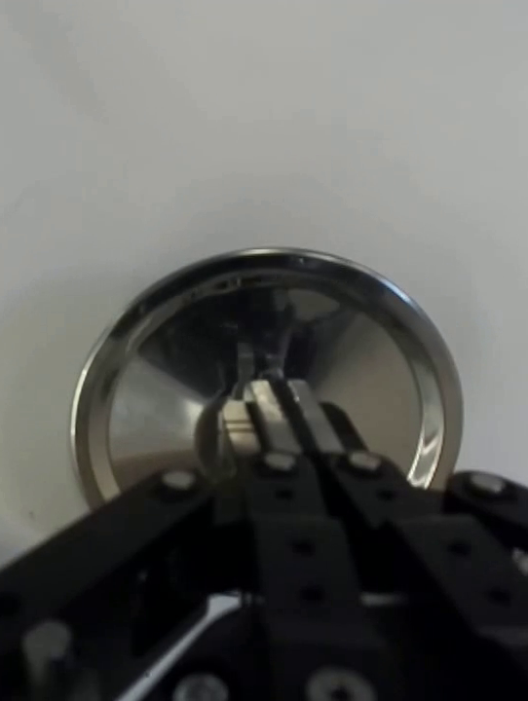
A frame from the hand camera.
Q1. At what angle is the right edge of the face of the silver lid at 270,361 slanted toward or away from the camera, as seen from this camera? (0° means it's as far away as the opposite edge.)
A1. Away from the camera by 6 degrees

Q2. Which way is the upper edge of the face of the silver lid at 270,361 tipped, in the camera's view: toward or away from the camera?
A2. Toward the camera

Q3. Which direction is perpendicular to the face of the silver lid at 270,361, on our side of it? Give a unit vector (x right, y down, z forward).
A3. x=0.09, y=0.21, z=-0.97

